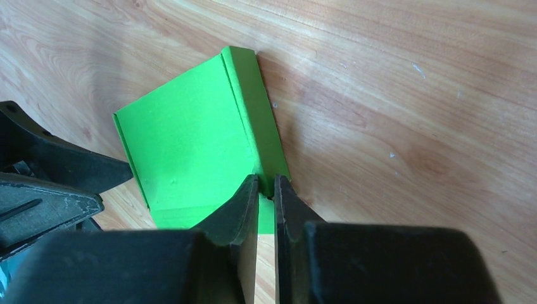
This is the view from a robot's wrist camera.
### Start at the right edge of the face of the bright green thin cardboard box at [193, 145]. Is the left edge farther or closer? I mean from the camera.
farther

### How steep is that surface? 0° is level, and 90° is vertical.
2°

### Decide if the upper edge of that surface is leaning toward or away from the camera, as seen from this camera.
toward the camera

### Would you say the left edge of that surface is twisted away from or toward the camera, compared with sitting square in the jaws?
away from the camera

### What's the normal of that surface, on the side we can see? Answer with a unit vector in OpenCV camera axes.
[-0.52, 0.24, -0.82]

